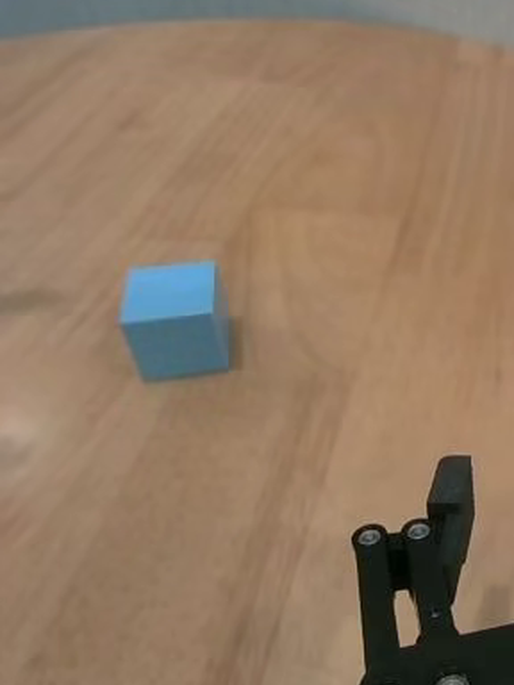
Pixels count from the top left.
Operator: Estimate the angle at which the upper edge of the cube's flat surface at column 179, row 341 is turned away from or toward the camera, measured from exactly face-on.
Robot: 44 degrees toward
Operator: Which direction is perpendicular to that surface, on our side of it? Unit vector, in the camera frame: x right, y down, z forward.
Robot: (0.01, 0.69, -0.72)
